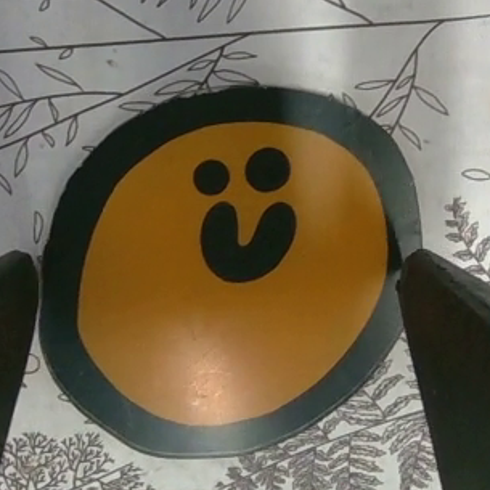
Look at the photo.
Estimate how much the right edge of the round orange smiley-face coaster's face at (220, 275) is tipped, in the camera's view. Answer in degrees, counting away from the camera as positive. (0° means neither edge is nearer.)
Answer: 5
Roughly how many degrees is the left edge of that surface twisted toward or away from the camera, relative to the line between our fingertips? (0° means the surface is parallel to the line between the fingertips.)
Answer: toward the camera by 5°
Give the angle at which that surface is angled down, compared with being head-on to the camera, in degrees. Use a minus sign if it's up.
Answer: 22
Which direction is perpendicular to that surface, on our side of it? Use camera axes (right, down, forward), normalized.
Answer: x=0.11, y=0.33, z=-0.94
